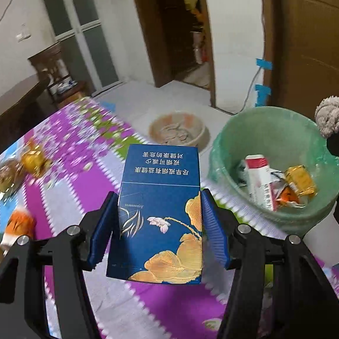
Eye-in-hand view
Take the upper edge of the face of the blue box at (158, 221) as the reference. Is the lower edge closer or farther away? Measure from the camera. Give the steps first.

Normal (right, down, forward): (0.03, -0.52, -0.85)
Result: Closer.

